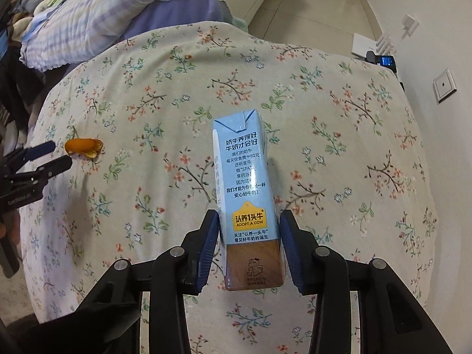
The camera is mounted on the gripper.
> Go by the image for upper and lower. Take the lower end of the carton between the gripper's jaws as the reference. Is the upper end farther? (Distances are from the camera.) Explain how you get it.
Ends: upper (233, 111); lower (259, 289)
Axis, lower to upper (right, down, forward): (-0.12, -0.94, 0.31)
Result: Yes.
